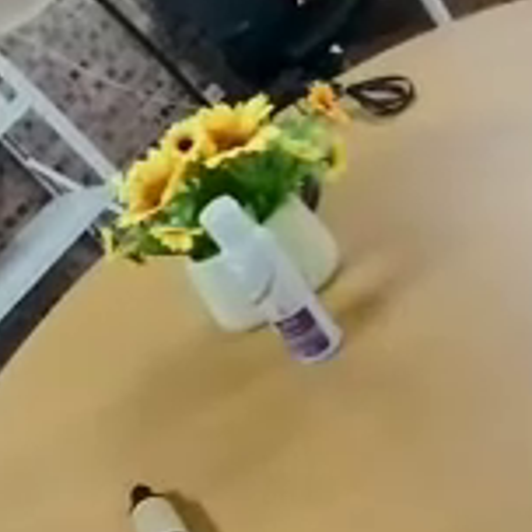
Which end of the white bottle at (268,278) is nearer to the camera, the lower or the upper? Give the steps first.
Ends: upper (208,204); lower (327,357)
Axis, lower to upper (right, down, forward): [-0.56, -0.72, -0.41]
Result: Upper

